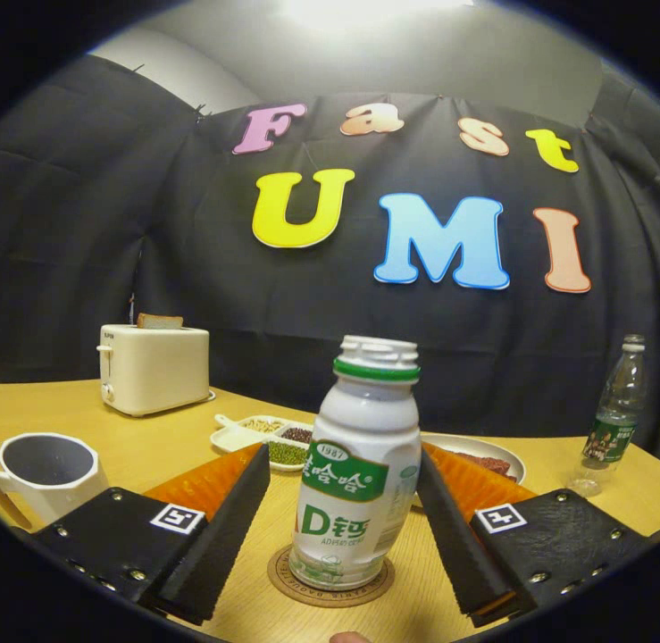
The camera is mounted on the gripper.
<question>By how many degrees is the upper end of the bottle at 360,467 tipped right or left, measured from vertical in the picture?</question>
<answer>11 deg right</answer>
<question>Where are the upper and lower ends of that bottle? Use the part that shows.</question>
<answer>380,338 and 331,590</answer>
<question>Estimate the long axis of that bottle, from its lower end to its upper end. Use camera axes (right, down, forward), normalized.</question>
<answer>[0.13, -0.99, 0.11]</answer>
